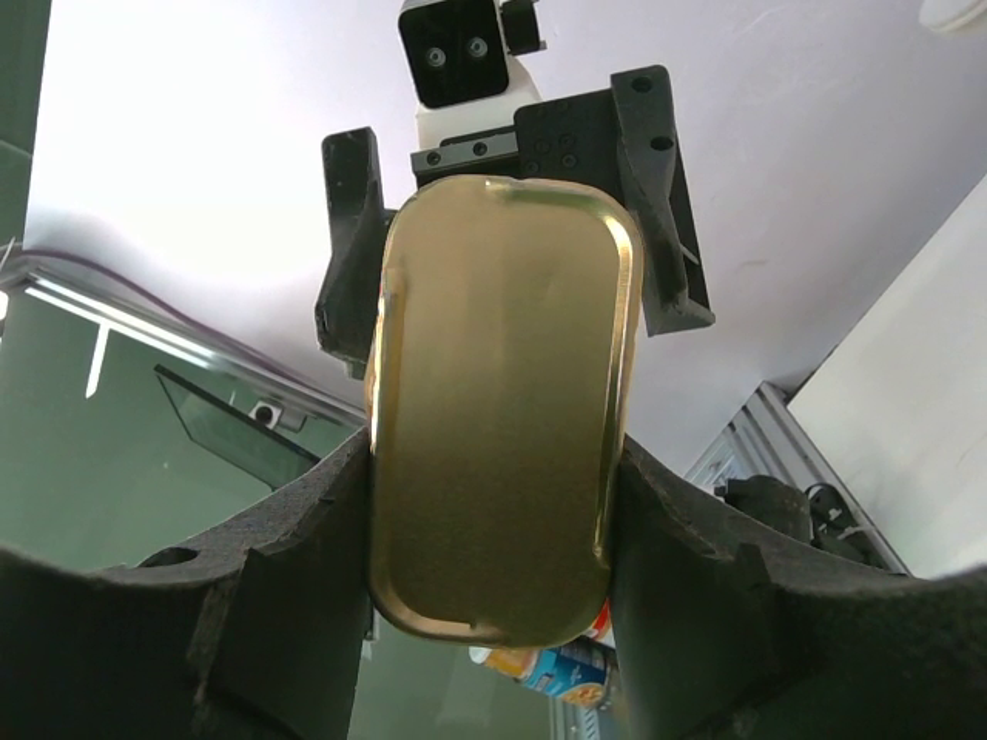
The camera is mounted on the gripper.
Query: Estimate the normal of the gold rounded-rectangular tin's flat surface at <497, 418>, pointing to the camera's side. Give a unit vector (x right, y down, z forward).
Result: (-0.05, 0.05, -1.00)
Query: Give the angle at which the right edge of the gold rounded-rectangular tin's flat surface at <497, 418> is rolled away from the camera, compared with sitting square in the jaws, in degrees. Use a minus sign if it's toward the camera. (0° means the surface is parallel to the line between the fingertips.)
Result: -3
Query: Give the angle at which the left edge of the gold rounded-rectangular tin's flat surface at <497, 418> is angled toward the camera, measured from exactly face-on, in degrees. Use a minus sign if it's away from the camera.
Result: -2
